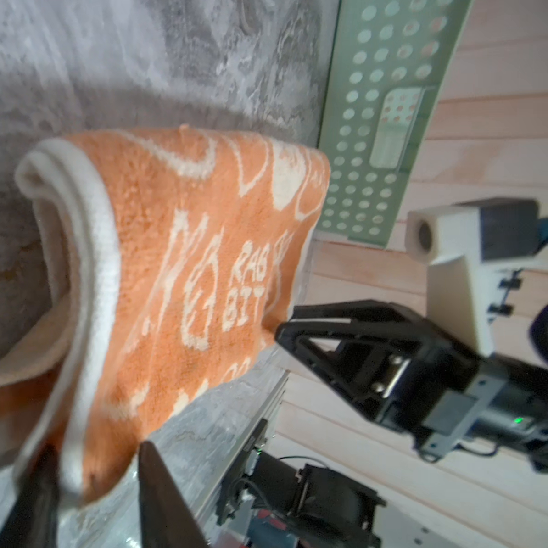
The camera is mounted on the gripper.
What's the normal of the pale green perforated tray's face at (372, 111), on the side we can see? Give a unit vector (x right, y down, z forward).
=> (-0.41, 0.56, -0.72)
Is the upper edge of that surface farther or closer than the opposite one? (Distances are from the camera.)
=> closer
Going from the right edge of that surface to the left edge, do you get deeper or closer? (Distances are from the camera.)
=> deeper
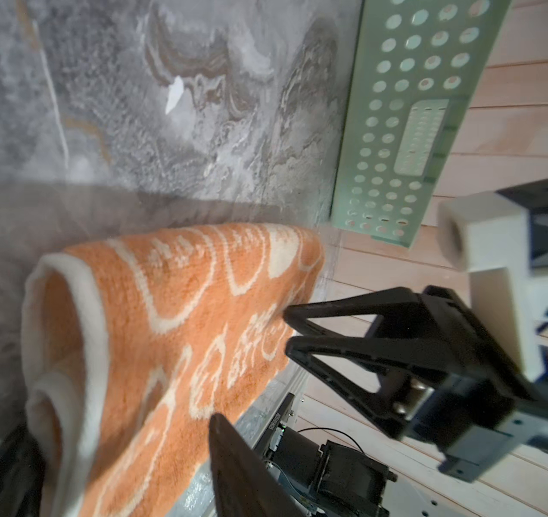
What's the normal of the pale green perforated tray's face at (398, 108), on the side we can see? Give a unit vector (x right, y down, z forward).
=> (-0.49, 0.63, -0.60)
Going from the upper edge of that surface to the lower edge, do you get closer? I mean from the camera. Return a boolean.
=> false
